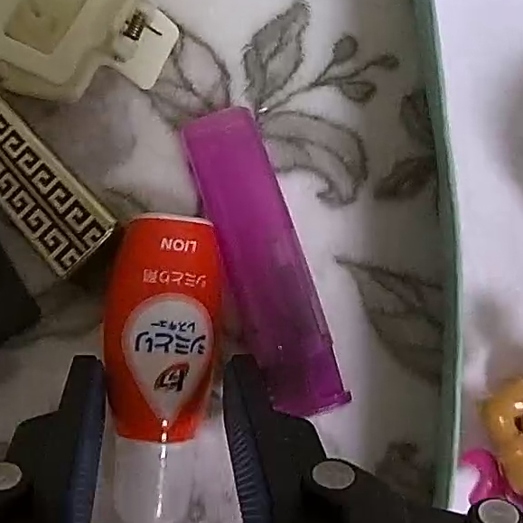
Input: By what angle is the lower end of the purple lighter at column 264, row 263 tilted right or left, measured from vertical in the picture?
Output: 19° right.
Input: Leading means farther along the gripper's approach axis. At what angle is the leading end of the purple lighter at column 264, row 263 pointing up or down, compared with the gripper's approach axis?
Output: 58° up.
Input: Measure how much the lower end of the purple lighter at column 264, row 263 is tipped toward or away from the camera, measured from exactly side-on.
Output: 11° toward.
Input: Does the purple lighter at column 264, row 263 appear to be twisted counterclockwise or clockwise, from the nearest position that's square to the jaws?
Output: Counterclockwise.
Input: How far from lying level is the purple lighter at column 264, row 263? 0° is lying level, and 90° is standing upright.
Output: 1°.
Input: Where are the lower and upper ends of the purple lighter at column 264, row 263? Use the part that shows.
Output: column 314, row 414 and column 209, row 114
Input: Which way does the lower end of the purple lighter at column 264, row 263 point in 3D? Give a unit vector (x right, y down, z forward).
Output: x=0.33, y=0.93, z=-0.18
